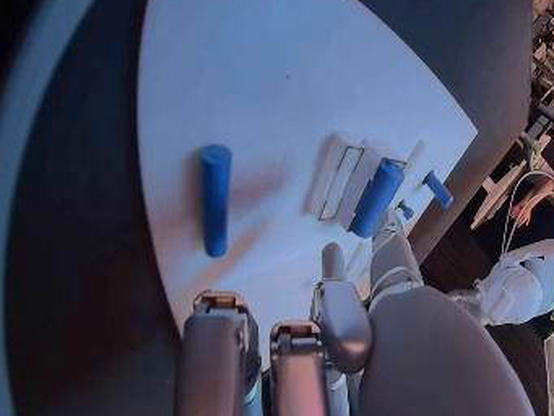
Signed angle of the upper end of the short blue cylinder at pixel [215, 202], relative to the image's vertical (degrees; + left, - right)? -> -1
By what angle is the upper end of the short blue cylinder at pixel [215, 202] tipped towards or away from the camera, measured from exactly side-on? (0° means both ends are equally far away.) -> 37 deg towards
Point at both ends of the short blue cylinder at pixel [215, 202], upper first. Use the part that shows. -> [217, 145] and [216, 257]
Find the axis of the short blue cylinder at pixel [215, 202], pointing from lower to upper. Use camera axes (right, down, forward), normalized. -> x=0.18, y=-0.79, z=-0.58
